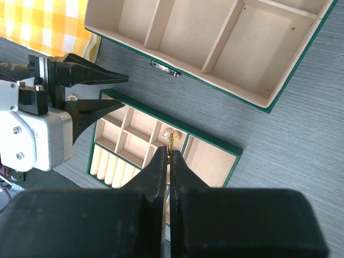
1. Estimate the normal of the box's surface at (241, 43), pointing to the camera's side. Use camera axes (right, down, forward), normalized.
[-0.42, 0.24, -0.87]
